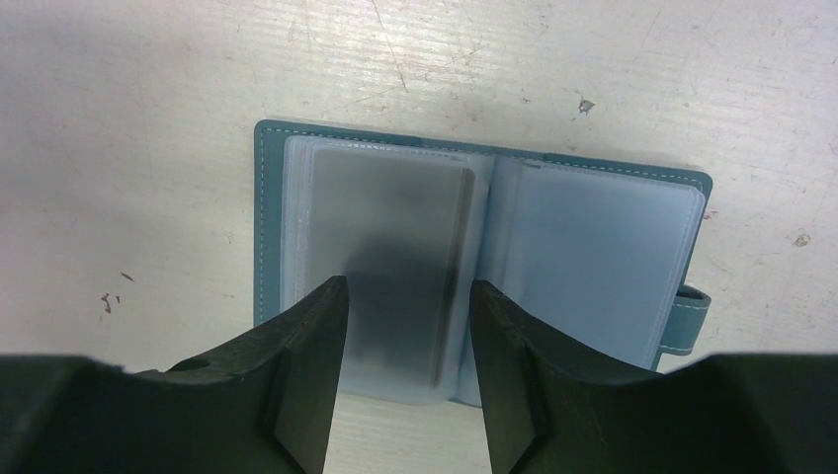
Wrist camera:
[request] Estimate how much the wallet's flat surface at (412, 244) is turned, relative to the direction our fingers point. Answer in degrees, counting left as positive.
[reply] 8
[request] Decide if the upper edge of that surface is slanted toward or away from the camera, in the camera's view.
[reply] toward
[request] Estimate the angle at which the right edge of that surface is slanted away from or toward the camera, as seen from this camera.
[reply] 7° toward
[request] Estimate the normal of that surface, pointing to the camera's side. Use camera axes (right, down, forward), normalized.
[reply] (-0.10, 0.27, -0.96)
